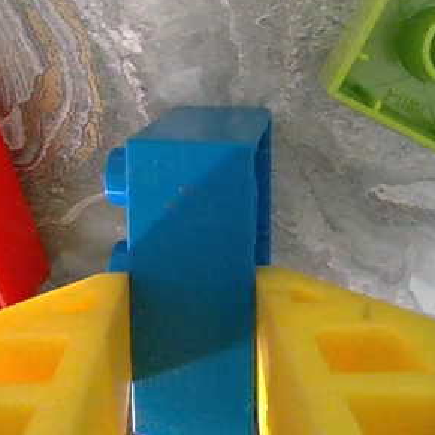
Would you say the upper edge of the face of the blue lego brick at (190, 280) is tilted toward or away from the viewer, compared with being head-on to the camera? Toward
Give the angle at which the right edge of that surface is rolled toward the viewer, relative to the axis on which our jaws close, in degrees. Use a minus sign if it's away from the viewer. 8
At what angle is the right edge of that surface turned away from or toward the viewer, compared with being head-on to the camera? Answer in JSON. {"direction": "toward", "degrees": 9}
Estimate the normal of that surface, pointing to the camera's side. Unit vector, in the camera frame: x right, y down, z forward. x=-0.10, y=0.35, z=-0.93
